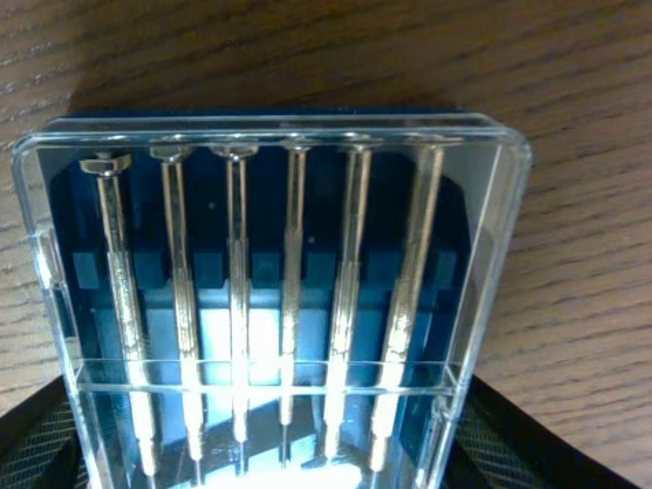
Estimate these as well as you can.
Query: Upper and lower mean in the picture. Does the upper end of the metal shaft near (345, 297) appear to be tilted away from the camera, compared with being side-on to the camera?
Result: no
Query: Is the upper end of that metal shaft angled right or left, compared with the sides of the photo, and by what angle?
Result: right by 6 deg
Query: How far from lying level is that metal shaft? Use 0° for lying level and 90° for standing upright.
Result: 5 deg
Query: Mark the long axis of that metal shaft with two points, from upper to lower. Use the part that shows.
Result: (360, 147) and (328, 457)
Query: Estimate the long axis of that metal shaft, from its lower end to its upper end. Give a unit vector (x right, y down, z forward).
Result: (0.08, -0.93, -0.36)
